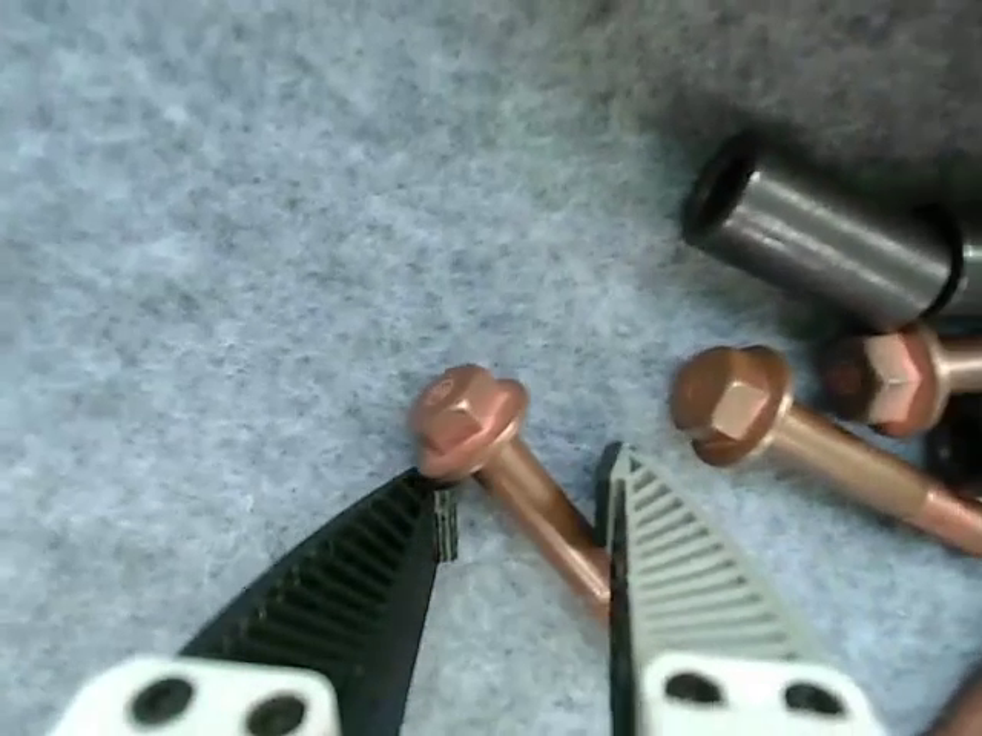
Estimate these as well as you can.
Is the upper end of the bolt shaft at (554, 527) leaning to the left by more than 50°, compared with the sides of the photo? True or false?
False
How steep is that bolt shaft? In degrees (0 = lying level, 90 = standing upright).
4°
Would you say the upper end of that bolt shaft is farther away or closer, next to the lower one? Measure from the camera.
Closer
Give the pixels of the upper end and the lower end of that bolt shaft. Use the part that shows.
(497, 448) and (617, 612)
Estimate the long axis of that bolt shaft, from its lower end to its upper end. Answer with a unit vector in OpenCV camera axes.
(-0.56, -0.79, -0.24)
